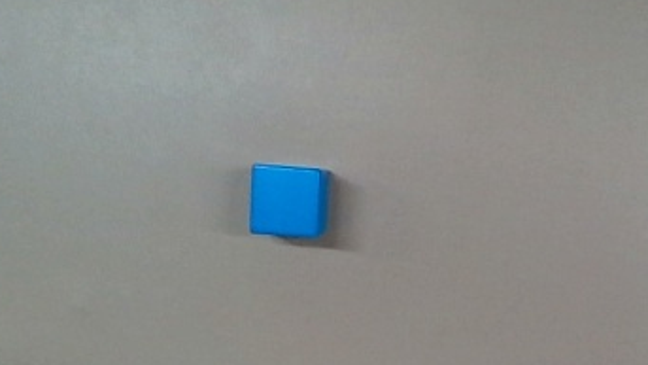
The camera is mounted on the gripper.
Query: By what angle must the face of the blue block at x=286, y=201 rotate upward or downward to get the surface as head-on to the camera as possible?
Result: turn it down by 1 deg
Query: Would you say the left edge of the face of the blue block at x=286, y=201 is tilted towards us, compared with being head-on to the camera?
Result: no
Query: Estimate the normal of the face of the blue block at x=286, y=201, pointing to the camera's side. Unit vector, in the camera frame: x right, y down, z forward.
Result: (-0.11, -0.04, -0.99)
